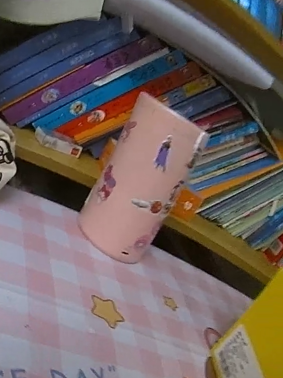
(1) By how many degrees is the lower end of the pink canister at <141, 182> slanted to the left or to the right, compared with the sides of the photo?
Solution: Left by 29 degrees.
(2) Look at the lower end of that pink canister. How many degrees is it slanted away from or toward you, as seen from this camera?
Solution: Away by 14 degrees.
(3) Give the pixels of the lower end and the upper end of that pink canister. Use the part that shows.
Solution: <100, 250> and <176, 111>
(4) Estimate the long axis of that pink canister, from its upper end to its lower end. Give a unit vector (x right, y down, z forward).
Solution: [-0.52, 0.82, 0.25]
